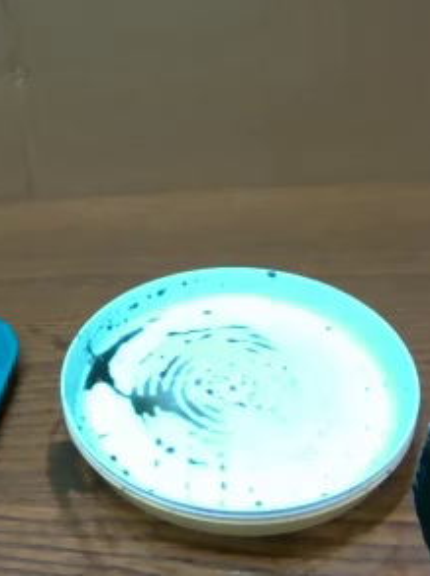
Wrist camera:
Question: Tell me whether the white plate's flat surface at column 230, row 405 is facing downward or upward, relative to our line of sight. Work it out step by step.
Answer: Normal (right, down, forward): (-0.03, -0.81, -0.59)
Result: Upward

